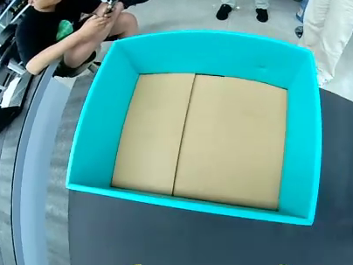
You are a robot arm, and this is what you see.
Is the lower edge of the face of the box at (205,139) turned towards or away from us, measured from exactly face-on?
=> Towards.
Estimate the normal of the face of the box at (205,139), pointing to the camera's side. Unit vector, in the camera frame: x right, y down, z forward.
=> (-0.22, -0.33, -0.92)
